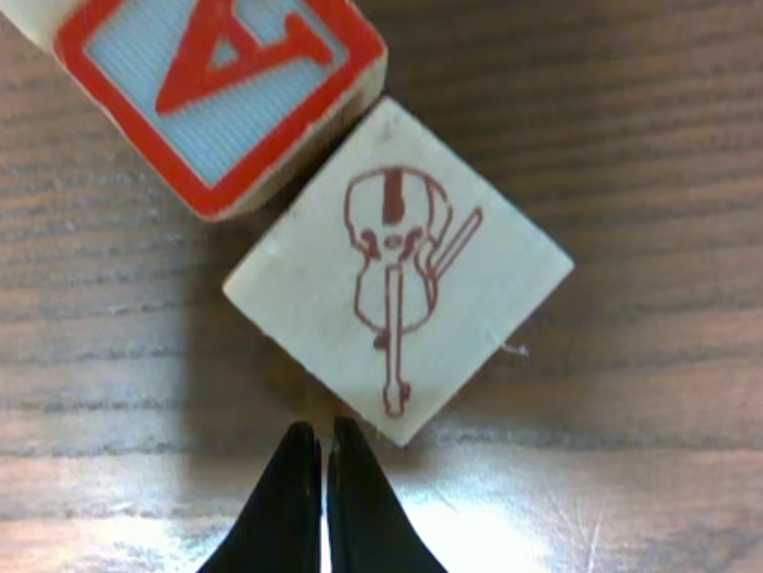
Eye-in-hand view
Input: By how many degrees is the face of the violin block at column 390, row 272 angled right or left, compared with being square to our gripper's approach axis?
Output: 7 degrees left
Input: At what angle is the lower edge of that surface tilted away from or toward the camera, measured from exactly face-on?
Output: 9 degrees away
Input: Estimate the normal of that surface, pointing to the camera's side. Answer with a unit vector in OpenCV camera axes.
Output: (-0.01, 0.17, -0.98)
